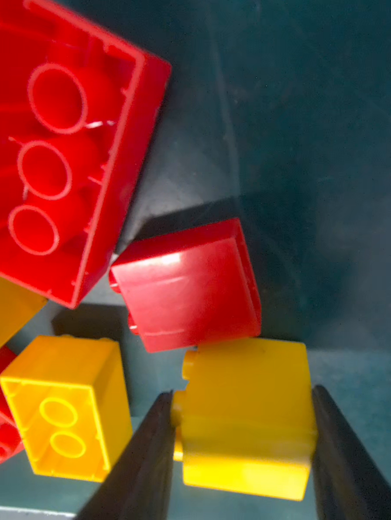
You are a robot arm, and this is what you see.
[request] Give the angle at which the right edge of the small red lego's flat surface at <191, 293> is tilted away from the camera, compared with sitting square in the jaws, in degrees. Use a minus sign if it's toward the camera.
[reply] -3
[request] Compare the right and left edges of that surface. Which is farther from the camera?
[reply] The left edge
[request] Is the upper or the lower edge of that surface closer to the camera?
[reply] The upper edge
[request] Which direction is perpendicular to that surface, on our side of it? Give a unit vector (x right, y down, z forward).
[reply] (-0.16, 0.43, -0.89)
